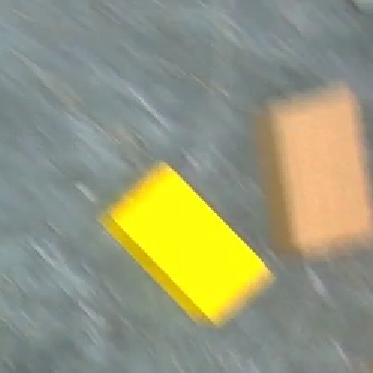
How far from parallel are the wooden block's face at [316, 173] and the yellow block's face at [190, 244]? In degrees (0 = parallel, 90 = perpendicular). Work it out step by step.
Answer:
Normal (right, down, forward): x=0.48, y=-0.11, z=-0.87
Other normal: x=0.46, y=-0.11, z=-0.88
Result: 2 degrees.
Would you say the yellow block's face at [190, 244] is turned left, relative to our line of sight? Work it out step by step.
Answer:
Normal (right, down, forward): x=0.46, y=-0.11, z=-0.88
Result: No.
